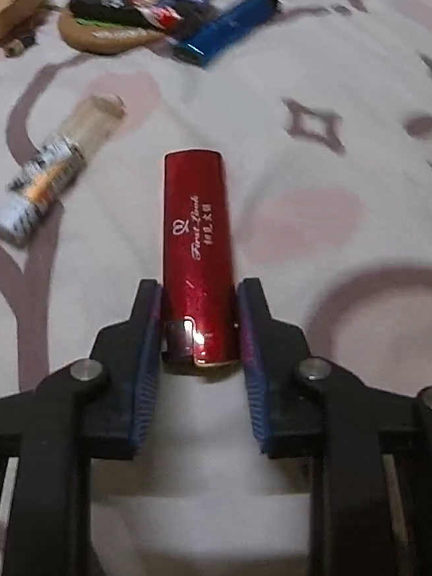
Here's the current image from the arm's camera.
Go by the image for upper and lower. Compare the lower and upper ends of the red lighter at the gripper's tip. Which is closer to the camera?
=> lower
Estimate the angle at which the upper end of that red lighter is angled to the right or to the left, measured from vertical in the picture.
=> left by 2°
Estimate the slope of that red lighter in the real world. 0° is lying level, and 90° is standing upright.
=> 3°
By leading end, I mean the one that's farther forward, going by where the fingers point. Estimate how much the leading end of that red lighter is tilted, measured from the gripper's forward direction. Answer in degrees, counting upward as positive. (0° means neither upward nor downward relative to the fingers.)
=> 40
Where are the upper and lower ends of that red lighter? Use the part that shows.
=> (193, 149) and (202, 369)
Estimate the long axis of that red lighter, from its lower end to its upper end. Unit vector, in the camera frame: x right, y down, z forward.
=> (-0.06, -0.94, 0.34)
